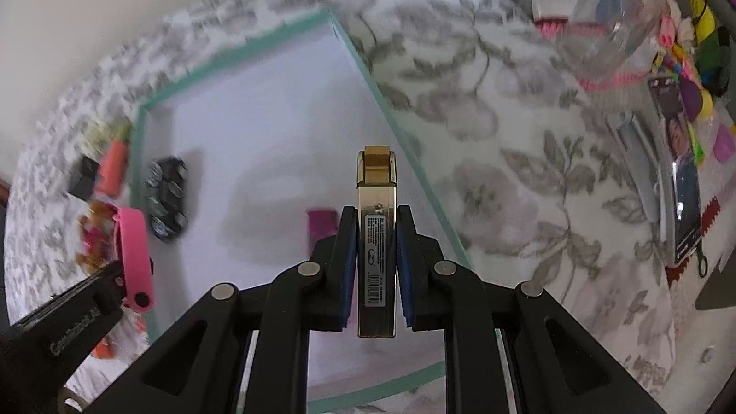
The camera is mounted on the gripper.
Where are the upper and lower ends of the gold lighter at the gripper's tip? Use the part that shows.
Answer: (374, 146) and (378, 337)
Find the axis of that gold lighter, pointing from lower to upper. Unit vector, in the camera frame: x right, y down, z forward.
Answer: (-0.02, -1.00, 0.05)
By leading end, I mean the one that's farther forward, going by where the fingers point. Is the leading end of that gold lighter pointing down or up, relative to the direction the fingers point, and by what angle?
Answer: up by 59°
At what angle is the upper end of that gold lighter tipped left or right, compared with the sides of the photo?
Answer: left by 1°
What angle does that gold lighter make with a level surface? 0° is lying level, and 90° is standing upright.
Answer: 12°
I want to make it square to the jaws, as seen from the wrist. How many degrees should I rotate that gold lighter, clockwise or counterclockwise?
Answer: turn it clockwise by 2°
